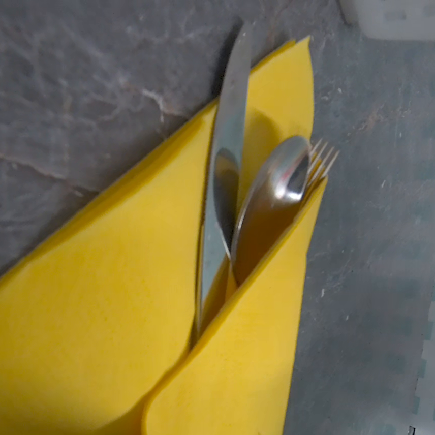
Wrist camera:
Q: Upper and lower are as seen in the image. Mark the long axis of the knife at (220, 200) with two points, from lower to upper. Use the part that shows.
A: (203, 341) and (242, 24)
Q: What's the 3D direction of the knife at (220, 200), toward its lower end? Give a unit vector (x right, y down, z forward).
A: [-0.11, 0.98, -0.18]
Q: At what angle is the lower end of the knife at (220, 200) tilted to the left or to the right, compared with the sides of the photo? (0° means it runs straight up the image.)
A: left by 7 deg
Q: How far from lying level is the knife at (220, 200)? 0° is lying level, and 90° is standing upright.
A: 1 deg
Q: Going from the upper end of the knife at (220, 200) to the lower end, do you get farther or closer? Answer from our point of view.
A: closer
